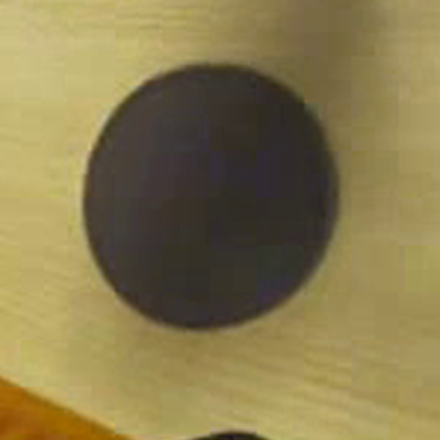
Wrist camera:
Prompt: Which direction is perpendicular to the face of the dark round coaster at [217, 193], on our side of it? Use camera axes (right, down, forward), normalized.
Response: [-0.65, 0.12, -0.75]

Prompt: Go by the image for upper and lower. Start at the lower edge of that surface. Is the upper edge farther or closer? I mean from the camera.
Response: closer

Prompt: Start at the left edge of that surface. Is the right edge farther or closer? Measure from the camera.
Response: closer

